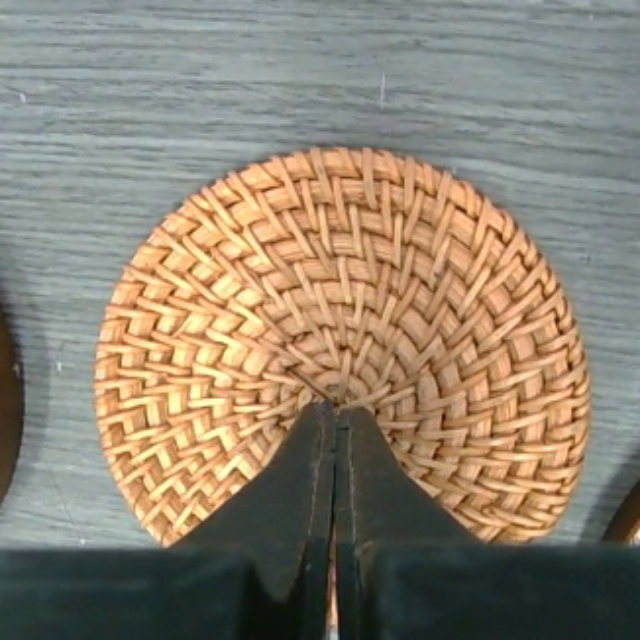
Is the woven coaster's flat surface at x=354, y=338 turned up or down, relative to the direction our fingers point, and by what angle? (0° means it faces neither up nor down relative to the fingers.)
Up by 39 deg
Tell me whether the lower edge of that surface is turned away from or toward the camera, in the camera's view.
Away
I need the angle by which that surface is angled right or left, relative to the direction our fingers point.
Left by 10 deg
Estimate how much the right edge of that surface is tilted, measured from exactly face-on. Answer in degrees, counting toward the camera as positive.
7
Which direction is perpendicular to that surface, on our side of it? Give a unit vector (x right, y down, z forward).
(-0.17, 0.18, -0.97)
